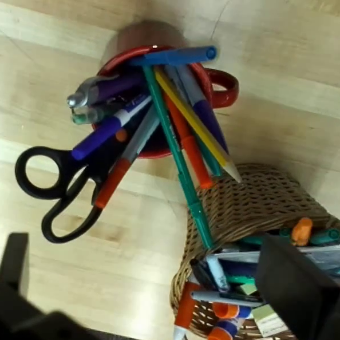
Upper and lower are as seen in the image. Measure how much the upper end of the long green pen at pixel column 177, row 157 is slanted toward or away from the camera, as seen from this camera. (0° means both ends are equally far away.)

5 degrees toward

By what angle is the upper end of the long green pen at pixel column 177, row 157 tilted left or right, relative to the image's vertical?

19 degrees left

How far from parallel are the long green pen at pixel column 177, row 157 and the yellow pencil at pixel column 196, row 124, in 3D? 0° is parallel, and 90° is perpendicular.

34 degrees

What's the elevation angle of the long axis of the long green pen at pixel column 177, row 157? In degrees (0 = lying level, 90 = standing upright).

27 degrees

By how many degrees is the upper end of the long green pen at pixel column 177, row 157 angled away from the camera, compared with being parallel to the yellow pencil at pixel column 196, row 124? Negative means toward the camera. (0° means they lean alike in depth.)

-31

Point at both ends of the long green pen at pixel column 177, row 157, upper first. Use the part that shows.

column 145, row 65 and column 209, row 248

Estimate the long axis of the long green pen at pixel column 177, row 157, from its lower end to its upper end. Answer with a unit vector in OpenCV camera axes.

(-0.33, -0.94, -0.11)

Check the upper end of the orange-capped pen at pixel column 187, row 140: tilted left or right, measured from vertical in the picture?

left

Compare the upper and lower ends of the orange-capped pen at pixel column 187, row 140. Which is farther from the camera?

upper

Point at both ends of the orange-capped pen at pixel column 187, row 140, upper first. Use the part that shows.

column 165, row 91 and column 208, row 188

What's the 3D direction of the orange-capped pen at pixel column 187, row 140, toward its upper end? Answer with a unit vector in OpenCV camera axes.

(-0.36, -0.86, 0.37)

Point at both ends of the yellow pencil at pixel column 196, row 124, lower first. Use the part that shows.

column 241, row 181 and column 153, row 68

